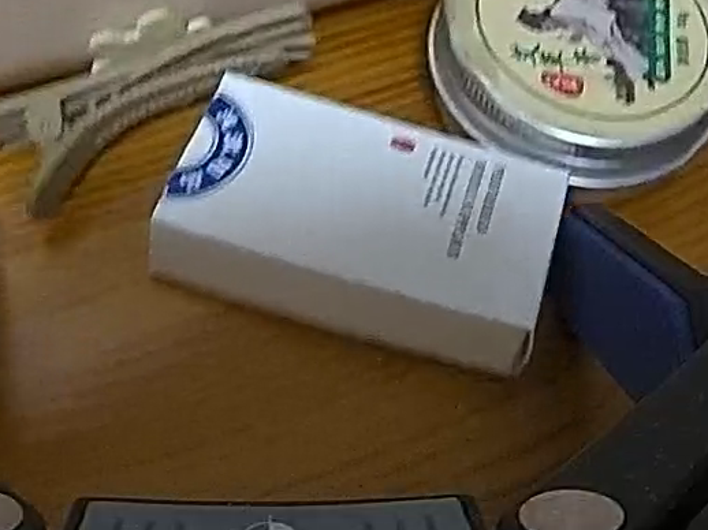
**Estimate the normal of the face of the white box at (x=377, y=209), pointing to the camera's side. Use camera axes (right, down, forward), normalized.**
[0.00, -0.33, -0.94]

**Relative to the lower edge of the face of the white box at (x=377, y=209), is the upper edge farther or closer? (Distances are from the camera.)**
Farther.

